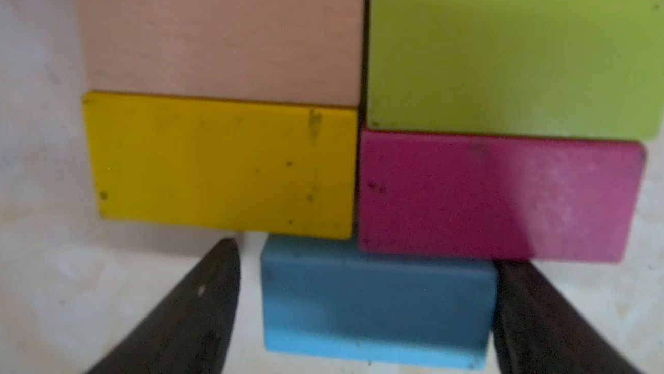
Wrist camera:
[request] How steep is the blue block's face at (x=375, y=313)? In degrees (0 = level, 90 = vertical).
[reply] 1 degree
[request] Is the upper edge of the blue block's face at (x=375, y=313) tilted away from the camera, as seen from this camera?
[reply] nope
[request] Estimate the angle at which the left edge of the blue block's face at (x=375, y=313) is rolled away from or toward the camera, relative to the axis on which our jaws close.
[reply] away from the camera by 3 degrees
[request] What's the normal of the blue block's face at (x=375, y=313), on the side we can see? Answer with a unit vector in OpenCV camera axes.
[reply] [-0.13, 0.54, -0.83]
